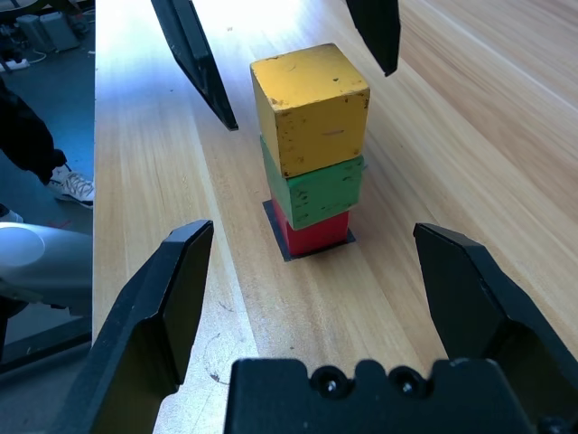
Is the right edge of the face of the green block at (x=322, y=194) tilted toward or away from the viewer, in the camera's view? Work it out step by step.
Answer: Normal (right, down, forward): (0.35, 0.72, -0.60)
Result: away from the viewer
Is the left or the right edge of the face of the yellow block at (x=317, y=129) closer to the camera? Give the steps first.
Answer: Normal (right, down, forward): (0.27, 0.67, -0.69)
Result: the left edge
